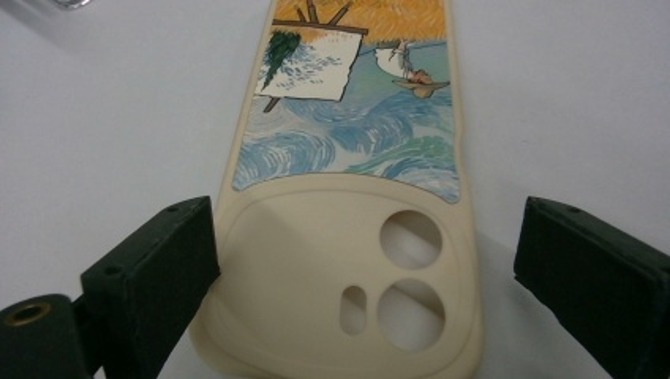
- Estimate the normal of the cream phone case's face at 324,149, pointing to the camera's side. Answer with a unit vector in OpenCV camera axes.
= x=-0.04, y=-0.42, z=-0.91
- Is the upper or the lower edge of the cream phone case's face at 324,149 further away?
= The upper edge
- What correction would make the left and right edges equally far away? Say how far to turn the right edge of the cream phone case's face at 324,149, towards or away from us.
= Turn it 5 degrees away from us
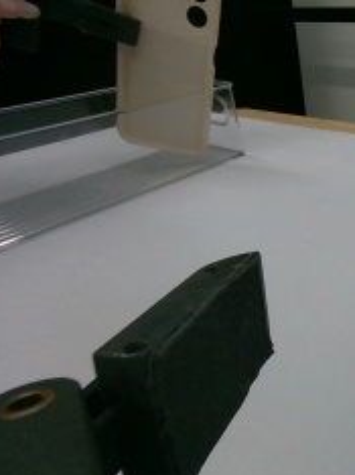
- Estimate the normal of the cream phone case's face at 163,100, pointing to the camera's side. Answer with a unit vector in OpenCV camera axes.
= x=-0.50, y=0.16, z=-0.85
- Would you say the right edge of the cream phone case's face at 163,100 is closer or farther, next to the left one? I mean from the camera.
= Closer
